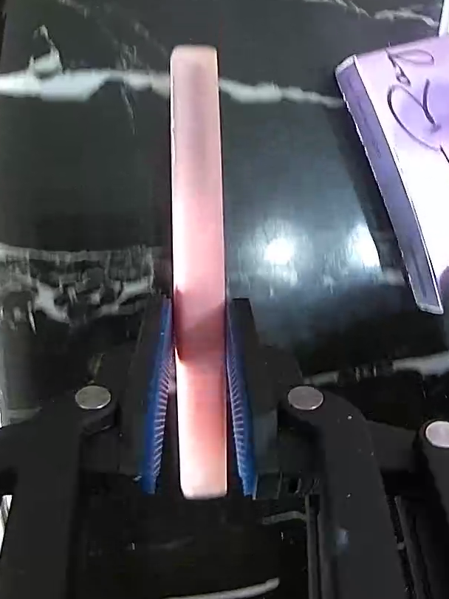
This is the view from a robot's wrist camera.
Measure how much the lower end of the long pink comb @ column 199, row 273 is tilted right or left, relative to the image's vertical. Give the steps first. Ends: lower column 207, row 497; upper column 190, row 46
Result: 2 degrees right
